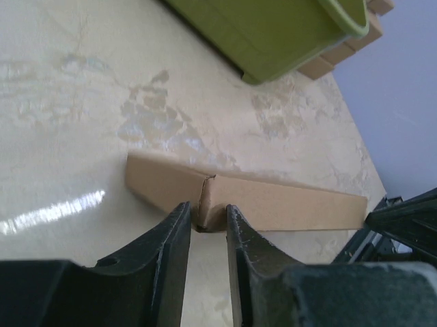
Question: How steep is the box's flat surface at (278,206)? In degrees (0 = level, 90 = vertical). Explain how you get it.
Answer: Normal (right, down, forward): [0.60, -0.01, -0.80]
Up: [0.61, -0.32, -0.72]
Result: 18 deg

